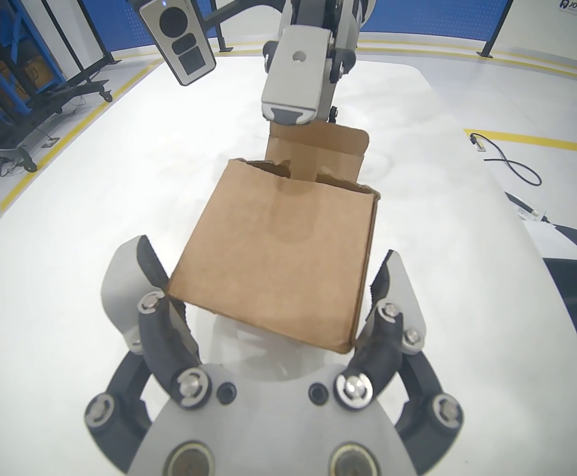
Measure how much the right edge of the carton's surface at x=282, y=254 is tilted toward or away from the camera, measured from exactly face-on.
Away by 4°.
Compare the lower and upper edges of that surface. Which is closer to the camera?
Lower.
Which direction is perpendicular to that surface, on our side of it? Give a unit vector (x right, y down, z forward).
x=0.08, y=-0.48, z=-0.87
